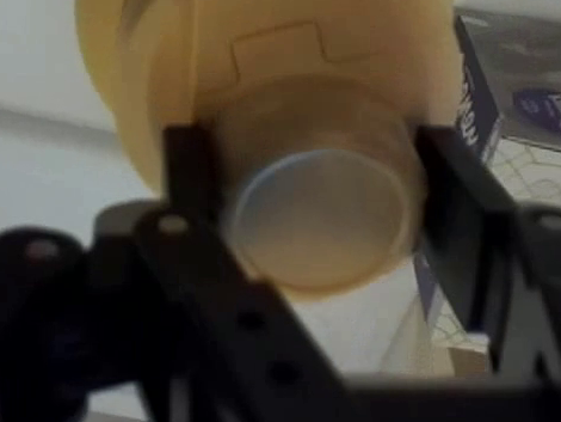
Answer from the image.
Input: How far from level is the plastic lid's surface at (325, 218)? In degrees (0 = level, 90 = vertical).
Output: 8°
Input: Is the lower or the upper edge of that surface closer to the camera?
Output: the upper edge
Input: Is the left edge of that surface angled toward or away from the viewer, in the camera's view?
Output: toward
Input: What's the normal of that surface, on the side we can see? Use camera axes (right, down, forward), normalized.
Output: (0.19, 0.65, -0.74)
